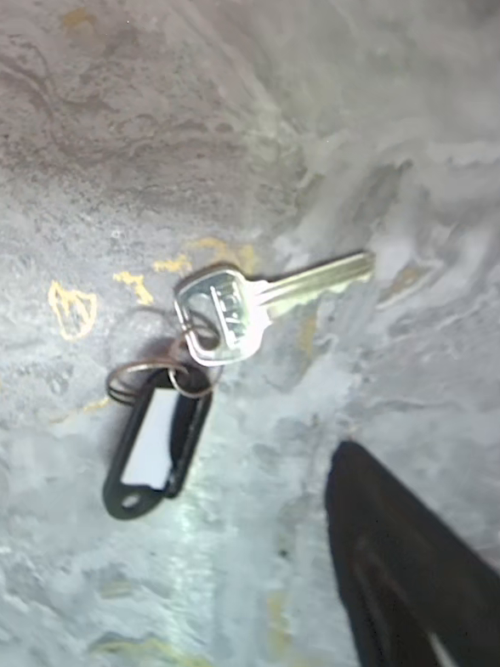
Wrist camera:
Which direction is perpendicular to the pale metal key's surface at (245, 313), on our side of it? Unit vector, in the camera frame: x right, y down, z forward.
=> x=0.20, y=0.46, z=-0.87
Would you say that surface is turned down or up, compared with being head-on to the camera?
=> down
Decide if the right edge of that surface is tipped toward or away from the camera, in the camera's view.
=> away from the camera
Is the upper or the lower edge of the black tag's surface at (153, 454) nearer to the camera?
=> the upper edge
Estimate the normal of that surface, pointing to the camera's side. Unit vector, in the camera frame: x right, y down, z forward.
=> x=0.25, y=0.53, z=-0.81
